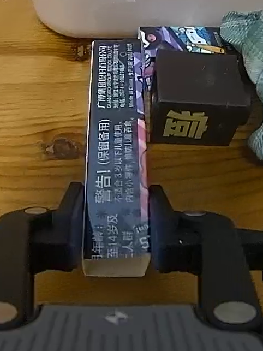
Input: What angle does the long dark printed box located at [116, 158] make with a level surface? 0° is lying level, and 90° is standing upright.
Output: 9 deg
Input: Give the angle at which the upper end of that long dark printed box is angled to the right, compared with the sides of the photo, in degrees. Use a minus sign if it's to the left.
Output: 0
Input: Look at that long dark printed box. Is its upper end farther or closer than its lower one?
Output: farther
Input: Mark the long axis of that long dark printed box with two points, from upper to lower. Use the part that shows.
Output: [116, 39] and [116, 277]
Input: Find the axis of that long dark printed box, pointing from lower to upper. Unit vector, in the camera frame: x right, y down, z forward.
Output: [-0.03, -0.79, 0.62]
